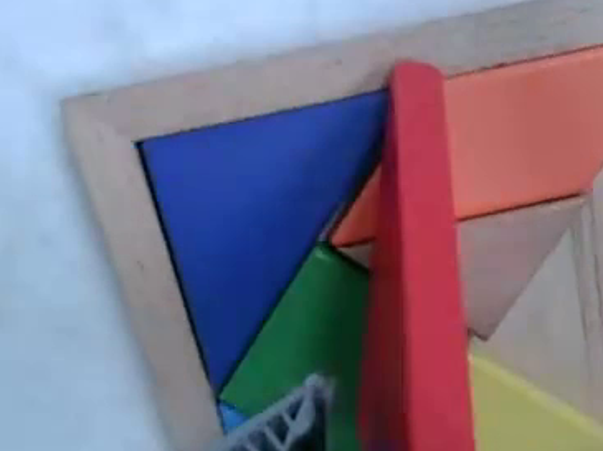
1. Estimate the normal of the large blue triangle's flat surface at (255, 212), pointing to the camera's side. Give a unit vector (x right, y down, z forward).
(-0.02, 0.17, -0.98)
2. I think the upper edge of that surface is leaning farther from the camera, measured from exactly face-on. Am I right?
No.
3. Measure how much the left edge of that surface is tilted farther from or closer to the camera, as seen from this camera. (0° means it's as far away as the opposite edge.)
Farther from the camera by 4°.
